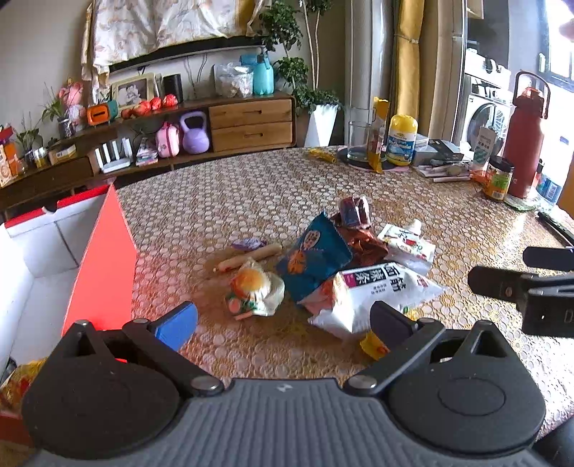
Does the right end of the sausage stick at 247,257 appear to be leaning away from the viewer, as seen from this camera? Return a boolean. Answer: true
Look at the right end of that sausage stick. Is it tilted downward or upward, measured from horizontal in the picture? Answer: up
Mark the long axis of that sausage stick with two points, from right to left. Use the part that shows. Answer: 281,245 and 213,269
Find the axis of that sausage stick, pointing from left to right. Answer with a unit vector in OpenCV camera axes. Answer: (0.87, -0.30, 0.39)
